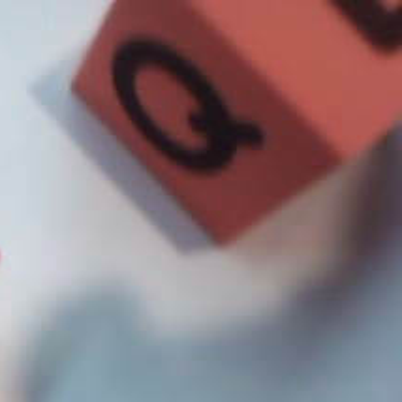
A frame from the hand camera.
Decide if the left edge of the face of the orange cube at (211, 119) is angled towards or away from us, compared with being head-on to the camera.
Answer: Away from us.
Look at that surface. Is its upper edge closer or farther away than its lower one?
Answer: Closer.
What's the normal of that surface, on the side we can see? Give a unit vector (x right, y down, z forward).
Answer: [-0.66, 0.59, -0.46]
